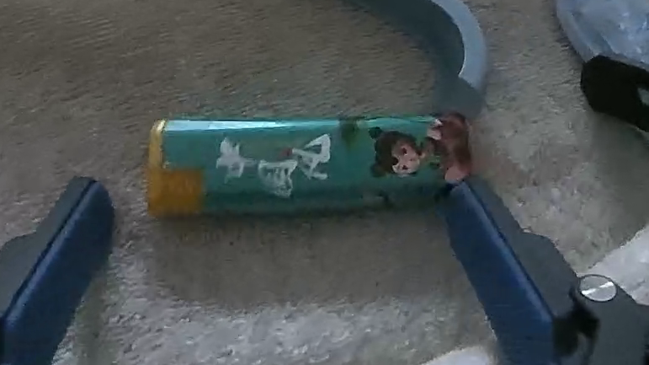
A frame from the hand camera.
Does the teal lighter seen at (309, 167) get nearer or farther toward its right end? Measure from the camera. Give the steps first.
Ends: right (471, 158); left (146, 167)
Axis, left to right (right, down, forward): [0.98, -0.04, 0.20]
Result: Farther
